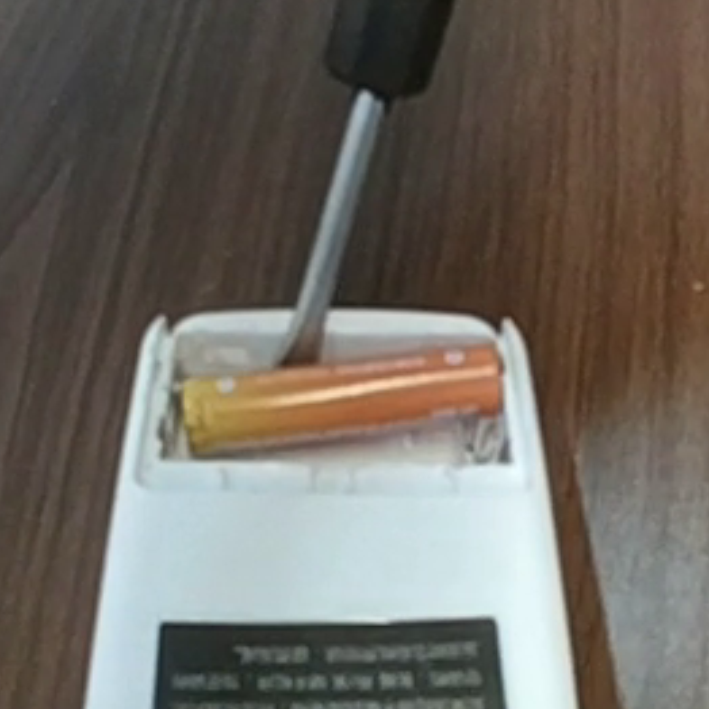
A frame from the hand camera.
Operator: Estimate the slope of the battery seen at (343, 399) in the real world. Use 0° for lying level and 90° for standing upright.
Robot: 23°
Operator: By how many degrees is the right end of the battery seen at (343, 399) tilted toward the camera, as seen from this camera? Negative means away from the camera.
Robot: -4
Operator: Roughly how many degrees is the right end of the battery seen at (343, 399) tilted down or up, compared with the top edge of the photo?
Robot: up by 8°
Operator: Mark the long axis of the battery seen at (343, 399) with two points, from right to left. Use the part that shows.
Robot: (503, 376) and (182, 419)
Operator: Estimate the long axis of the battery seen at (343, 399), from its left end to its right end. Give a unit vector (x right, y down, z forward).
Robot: (0.99, -0.13, 0.09)
